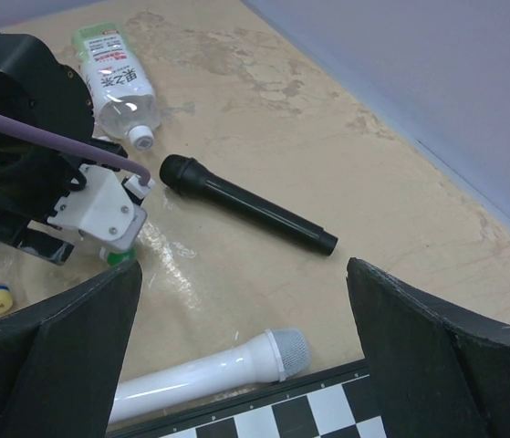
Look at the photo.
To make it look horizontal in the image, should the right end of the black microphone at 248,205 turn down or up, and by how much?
turn it 26 deg up
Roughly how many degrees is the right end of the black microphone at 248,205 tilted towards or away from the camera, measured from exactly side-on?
8 deg towards the camera
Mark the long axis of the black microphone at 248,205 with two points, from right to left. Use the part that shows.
334,246 and 162,164
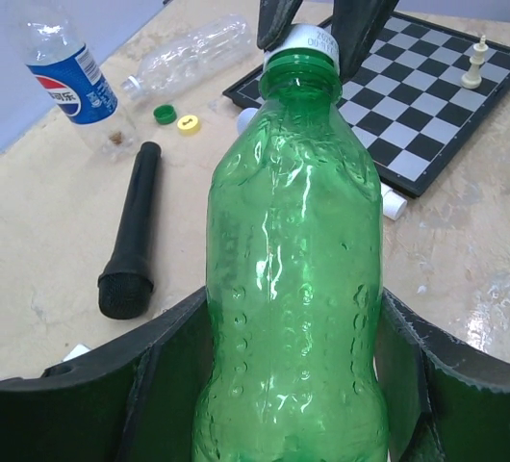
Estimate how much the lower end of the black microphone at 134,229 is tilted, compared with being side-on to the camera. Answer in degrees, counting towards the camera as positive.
43
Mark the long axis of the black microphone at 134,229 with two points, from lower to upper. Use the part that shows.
118,319 and 150,142
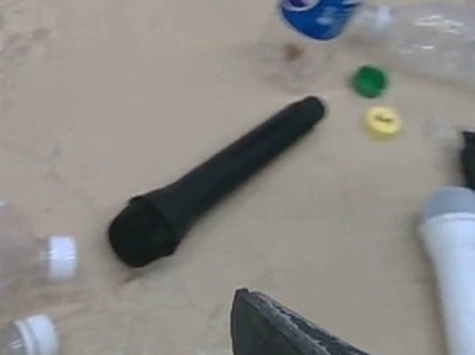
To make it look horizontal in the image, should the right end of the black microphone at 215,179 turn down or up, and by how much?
turn it 35 deg down
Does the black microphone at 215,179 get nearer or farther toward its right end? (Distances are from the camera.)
farther
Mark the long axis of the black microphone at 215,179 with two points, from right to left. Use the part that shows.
322,103 and 113,250
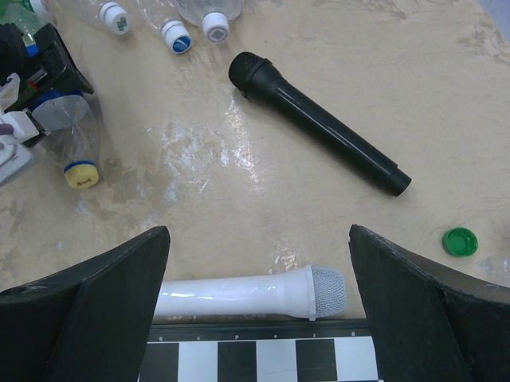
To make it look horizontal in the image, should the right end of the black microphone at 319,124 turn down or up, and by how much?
turn it 36 deg up
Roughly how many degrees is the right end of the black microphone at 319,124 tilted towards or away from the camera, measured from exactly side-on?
7 deg towards the camera
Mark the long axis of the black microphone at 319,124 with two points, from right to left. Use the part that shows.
405,188 and 233,61
